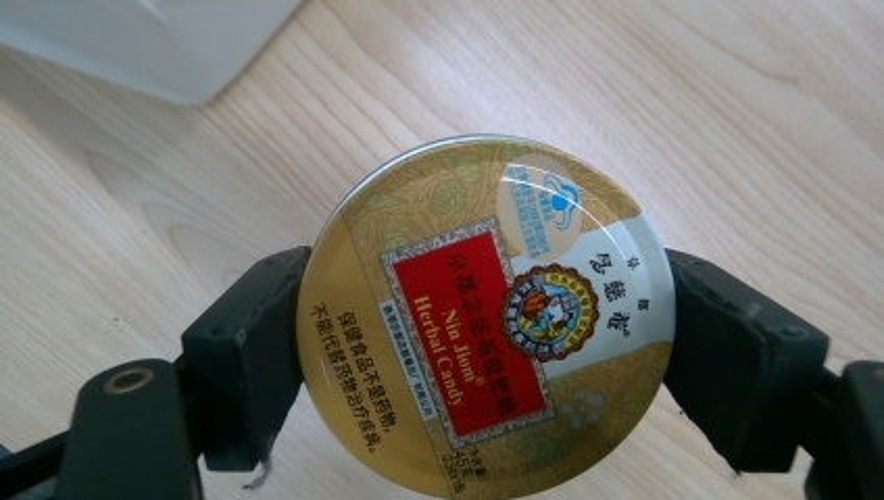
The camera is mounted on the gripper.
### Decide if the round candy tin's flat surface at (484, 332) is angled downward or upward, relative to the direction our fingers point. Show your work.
Normal (right, down, forward): [0.03, 0.16, -0.99]
Fingers: [-0.01, -0.31, 0.95]
Result: upward

